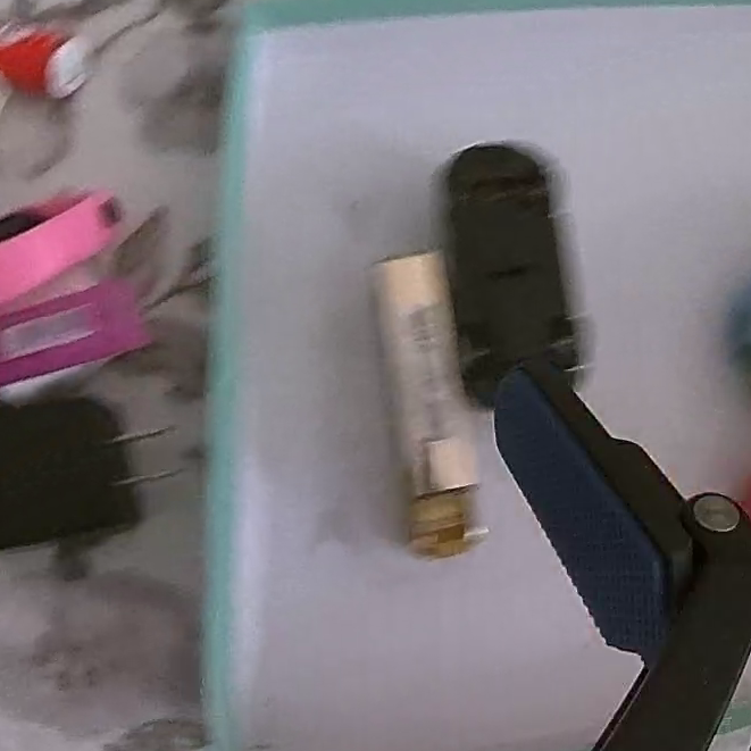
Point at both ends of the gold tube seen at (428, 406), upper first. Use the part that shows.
(397, 257) and (453, 556)
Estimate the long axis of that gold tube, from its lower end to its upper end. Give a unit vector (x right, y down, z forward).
(-0.19, -0.97, 0.16)
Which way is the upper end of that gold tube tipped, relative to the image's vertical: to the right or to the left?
left
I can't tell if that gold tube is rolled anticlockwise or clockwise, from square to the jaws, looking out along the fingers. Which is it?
anticlockwise
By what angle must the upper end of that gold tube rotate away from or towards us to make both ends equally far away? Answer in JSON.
{"turn": "towards", "degrees": 6}
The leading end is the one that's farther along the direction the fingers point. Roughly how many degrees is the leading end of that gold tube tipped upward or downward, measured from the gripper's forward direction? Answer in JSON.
{"direction": "up", "degrees": 45}
